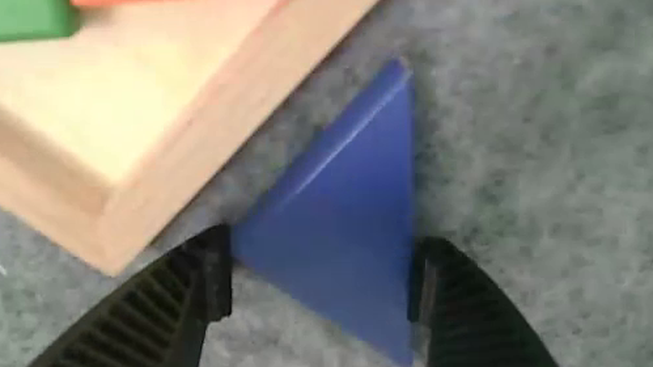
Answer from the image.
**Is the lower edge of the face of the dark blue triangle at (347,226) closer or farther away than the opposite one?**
Farther away

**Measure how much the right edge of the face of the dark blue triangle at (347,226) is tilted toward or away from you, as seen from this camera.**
Away by 4 degrees

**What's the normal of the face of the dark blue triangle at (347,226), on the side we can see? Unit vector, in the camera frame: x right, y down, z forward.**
[0.03, 0.53, -0.85]

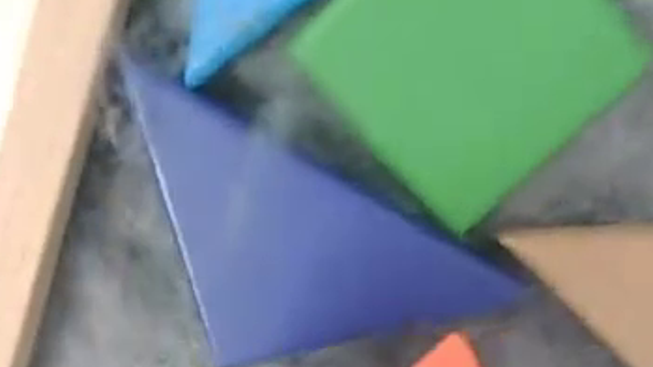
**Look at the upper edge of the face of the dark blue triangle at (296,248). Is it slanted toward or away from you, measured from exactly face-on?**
Toward

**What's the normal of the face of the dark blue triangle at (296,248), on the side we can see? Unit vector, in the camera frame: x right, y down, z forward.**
[-0.02, 0.18, -0.98]

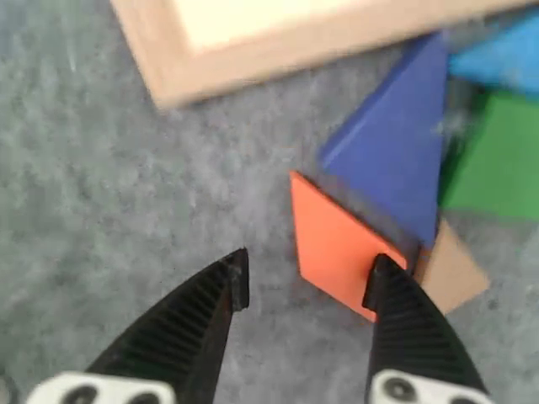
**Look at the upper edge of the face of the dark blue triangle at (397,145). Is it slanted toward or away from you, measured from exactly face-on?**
Toward

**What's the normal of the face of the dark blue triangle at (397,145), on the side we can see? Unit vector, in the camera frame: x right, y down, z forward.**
[0.08, 0.45, -0.89]

